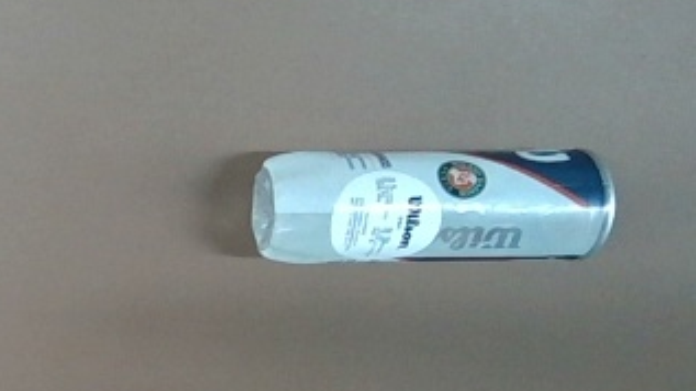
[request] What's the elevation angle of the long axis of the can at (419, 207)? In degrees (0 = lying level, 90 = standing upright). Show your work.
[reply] Ends: right (614, 202); left (253, 211)
Axis, left to right (right, down, forward): (0.94, -0.01, 0.34)
Up: (0.33, 0.18, -0.93)
Result: 1 degree.
